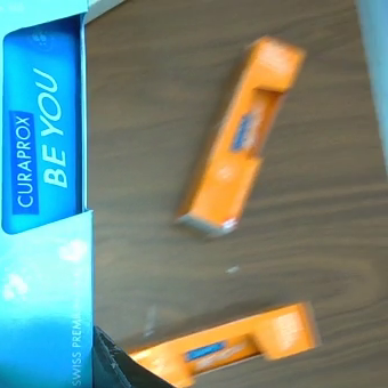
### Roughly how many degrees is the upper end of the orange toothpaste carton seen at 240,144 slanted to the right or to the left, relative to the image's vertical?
Right by 22 degrees

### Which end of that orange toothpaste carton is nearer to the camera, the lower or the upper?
Lower

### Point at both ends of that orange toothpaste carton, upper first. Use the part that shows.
281,39 and 205,233

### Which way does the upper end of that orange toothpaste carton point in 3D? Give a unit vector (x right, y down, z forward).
(0.32, -0.89, 0.33)

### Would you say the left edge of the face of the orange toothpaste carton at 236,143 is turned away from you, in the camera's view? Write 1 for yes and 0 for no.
0

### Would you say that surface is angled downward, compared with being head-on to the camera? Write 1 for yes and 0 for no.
0

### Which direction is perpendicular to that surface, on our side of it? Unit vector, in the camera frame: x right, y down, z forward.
(0.35, -0.20, -0.91)

